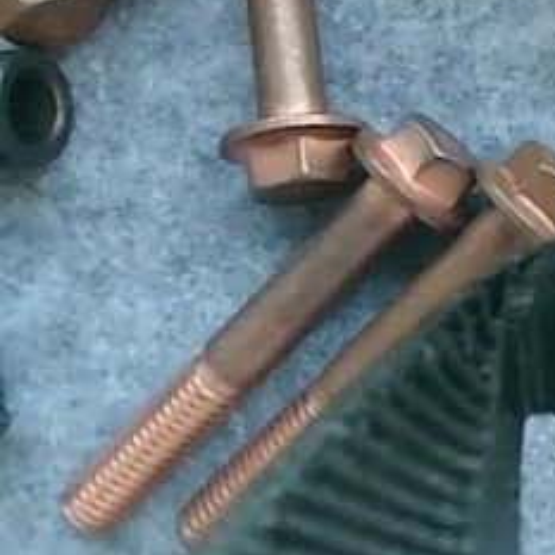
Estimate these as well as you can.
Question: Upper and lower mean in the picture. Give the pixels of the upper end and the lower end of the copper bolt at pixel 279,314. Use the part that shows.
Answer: 452,137 and 75,526

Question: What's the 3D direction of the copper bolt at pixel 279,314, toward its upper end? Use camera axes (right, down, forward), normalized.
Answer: (0.62, -0.68, -0.39)

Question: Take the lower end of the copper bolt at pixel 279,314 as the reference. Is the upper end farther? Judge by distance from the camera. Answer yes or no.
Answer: no

